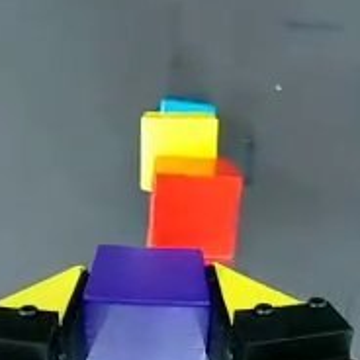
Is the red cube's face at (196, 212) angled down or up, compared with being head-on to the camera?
down
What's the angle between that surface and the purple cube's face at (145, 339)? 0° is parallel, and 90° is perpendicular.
6 degrees
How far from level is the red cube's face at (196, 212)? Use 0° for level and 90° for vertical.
2 degrees
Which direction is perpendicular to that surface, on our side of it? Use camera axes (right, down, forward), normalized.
(-0.02, 0.24, -0.97)
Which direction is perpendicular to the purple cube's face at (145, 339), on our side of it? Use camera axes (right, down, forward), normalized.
(-0.01, 0.34, -0.94)
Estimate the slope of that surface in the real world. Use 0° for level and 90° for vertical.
7 degrees
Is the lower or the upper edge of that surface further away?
the lower edge
